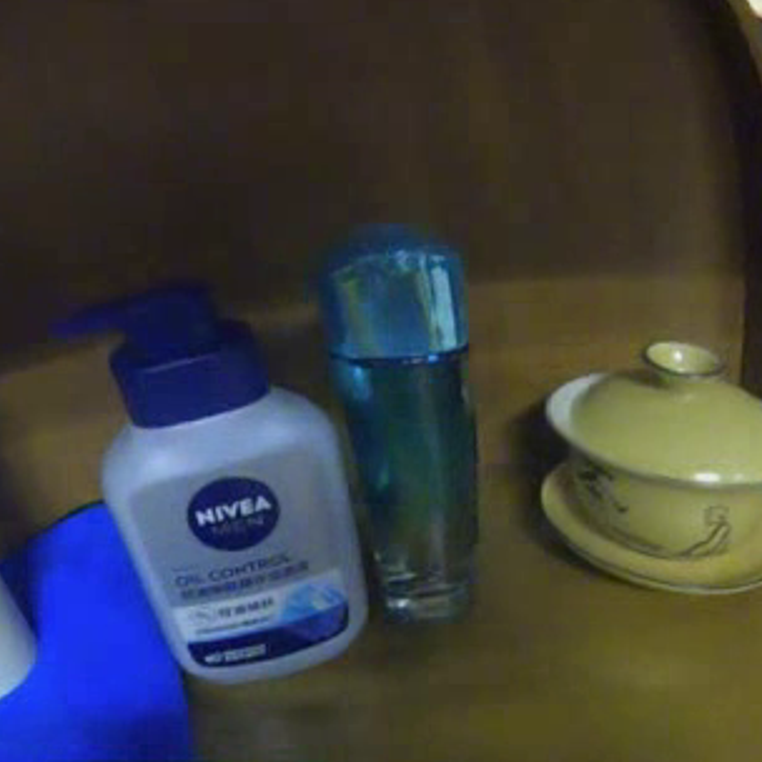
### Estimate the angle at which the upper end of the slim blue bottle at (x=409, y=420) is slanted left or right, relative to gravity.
right by 2 deg

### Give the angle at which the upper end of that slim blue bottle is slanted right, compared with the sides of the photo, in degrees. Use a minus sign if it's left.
-7

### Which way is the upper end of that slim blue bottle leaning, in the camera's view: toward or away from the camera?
toward

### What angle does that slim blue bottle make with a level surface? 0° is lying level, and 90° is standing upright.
88 deg

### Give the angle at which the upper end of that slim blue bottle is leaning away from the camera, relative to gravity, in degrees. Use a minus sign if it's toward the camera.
1

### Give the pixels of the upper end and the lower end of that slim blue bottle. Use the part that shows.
(x=378, y=226) and (x=427, y=620)

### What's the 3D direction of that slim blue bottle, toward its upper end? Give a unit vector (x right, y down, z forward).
x=-0.09, y=-0.90, z=-0.43

